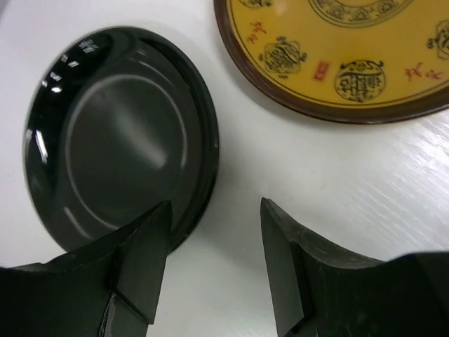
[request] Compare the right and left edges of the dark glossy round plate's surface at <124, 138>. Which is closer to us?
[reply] Right
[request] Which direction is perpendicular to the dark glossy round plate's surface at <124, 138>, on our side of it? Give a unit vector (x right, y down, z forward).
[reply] [-0.33, 0.03, -0.94]
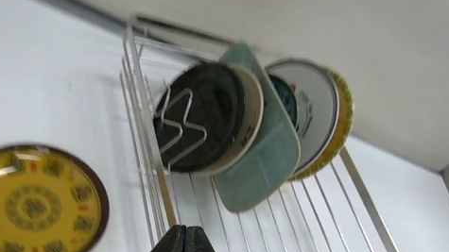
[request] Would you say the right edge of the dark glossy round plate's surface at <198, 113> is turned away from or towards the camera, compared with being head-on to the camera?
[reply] Towards
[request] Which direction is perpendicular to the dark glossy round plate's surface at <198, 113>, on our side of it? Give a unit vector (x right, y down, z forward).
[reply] [-0.54, -0.34, -0.77]
